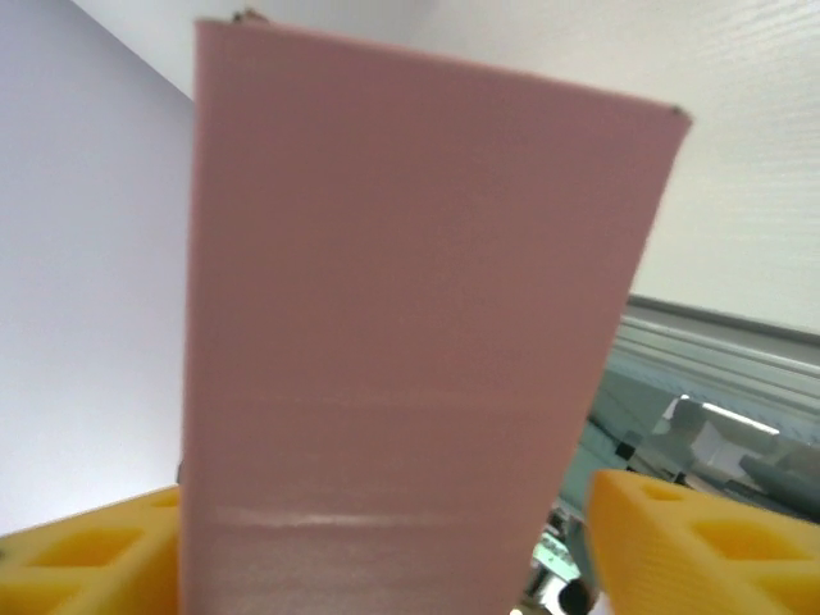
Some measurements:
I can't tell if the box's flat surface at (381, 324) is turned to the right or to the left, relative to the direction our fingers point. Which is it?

right

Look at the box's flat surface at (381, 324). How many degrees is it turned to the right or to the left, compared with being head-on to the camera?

right by 8°

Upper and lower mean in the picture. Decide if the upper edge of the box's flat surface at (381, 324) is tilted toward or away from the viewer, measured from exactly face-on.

toward

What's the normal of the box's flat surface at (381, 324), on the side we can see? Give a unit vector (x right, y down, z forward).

x=0.18, y=0.38, z=-0.90

